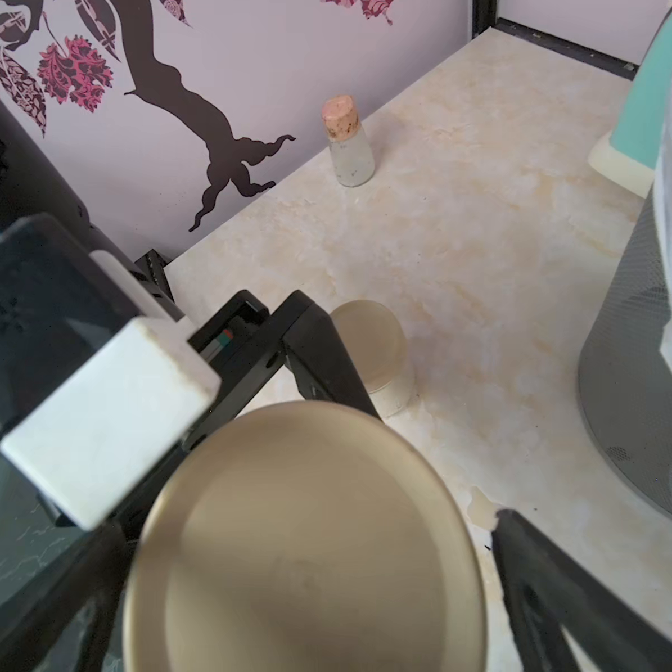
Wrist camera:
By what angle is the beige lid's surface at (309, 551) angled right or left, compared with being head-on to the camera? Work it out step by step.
Normal (right, down, forward): x=0.08, y=-0.25, z=-0.96
Result: 0°
